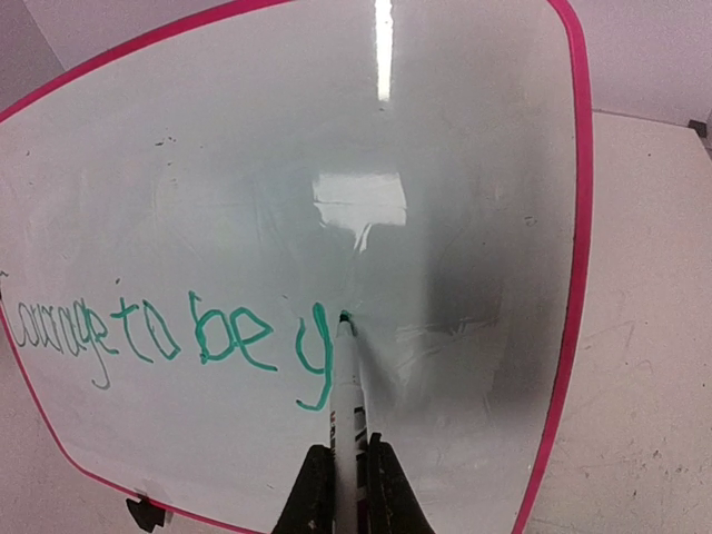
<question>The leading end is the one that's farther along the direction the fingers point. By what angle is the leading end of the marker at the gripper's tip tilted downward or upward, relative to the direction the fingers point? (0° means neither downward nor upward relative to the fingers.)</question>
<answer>6° downward</answer>
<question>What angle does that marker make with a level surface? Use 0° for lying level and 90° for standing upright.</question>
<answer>34°</answer>
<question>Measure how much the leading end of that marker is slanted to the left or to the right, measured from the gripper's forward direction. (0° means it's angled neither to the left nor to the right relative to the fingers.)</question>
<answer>1° to the left</answer>
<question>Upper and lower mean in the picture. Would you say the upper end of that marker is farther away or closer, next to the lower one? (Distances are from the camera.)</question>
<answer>Farther away</answer>
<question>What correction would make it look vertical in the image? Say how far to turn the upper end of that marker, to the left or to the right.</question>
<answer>Turn it 2° to the right</answer>
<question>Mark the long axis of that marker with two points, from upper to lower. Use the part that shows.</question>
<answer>column 345, row 311 and column 353, row 533</answer>
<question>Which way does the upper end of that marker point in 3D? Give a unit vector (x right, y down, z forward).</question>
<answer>(-0.04, -0.35, 0.94)</answer>
